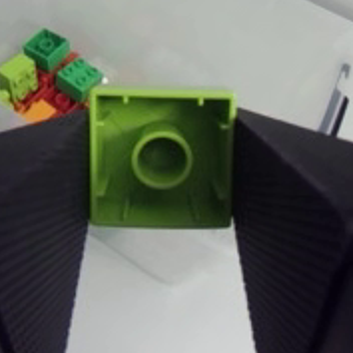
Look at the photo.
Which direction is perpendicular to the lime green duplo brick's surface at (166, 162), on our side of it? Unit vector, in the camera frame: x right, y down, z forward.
[0.03, 0.32, -0.95]
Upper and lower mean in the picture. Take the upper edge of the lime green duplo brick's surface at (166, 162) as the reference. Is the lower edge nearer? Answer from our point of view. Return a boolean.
False
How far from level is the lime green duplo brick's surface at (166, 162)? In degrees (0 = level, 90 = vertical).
46°.
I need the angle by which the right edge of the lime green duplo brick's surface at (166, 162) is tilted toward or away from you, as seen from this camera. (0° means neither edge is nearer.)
Away by 1°.
